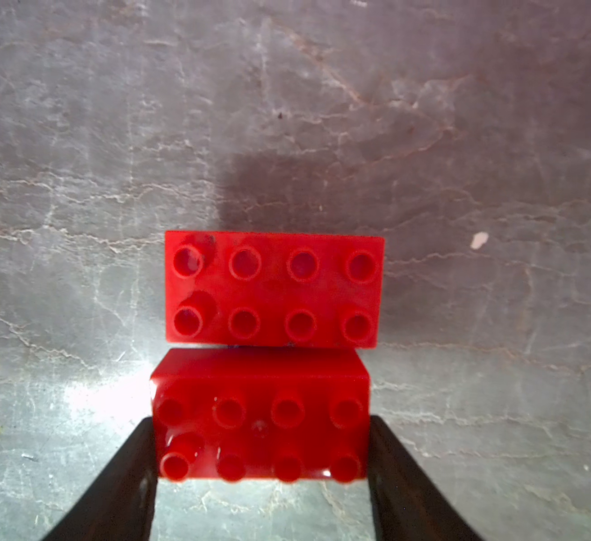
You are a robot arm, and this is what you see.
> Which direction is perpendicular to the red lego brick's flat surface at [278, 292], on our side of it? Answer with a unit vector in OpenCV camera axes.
[0.08, 0.11, -0.99]
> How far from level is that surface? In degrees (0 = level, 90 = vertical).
3 deg
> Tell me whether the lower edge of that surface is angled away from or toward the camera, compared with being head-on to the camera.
away from the camera
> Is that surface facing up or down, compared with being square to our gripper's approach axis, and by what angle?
21 deg up
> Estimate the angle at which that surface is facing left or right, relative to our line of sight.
2 deg right
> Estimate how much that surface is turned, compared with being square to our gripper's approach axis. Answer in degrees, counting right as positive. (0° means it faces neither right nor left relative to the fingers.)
-1
